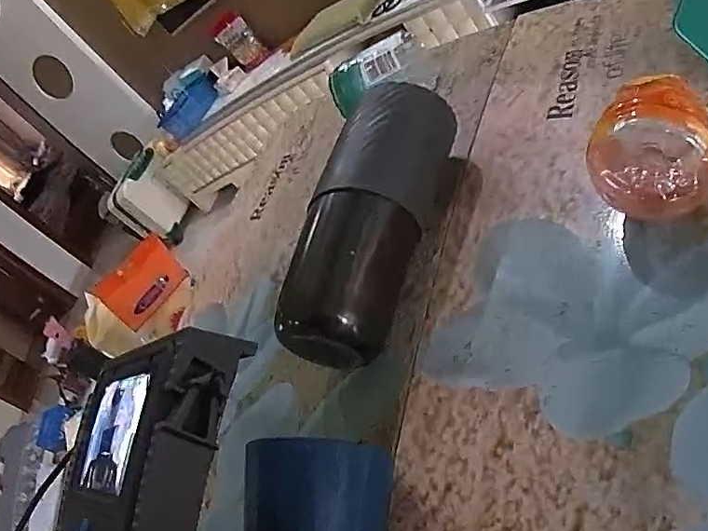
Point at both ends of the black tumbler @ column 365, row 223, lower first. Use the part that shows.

column 324, row 365 and column 417, row 86

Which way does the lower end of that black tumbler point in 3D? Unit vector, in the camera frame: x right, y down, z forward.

[-0.26, 0.89, -0.37]

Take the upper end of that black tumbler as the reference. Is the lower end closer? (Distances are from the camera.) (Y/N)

Y

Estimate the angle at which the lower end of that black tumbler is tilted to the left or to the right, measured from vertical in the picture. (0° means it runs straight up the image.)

Left by 18 degrees

